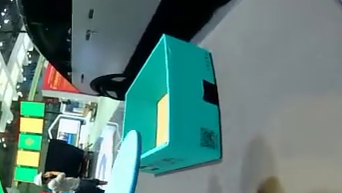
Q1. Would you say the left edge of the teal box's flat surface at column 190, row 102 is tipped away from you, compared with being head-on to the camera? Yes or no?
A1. No

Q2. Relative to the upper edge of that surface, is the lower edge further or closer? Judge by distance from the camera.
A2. Closer

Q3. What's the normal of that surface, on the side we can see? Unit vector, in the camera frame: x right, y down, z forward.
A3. [0.48, -0.43, -0.76]

